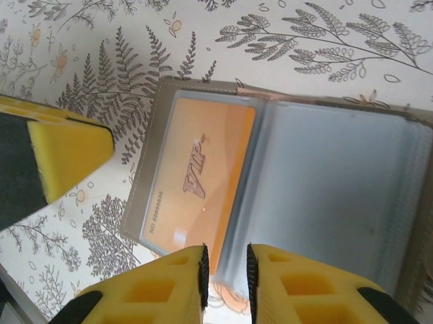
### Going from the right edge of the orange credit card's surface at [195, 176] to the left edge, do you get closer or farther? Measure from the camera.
farther

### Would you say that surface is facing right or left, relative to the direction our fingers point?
left

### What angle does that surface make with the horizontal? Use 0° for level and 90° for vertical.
3 degrees

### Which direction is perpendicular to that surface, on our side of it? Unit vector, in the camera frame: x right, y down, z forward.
(-0.53, -0.10, -0.84)

